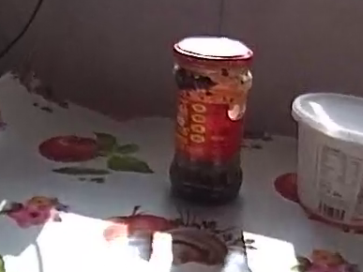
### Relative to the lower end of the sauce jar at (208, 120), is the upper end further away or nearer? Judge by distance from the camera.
nearer

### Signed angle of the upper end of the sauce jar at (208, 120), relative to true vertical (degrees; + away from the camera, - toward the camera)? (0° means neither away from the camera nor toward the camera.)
0

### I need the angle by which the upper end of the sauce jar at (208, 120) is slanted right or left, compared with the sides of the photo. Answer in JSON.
{"direction": "right", "degrees": 3}

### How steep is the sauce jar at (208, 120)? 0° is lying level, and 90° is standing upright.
89°

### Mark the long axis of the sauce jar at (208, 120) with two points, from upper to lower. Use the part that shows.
(211, 36) and (203, 203)

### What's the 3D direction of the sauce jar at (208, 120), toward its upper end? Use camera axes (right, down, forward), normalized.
[0.04, -0.92, -0.39]

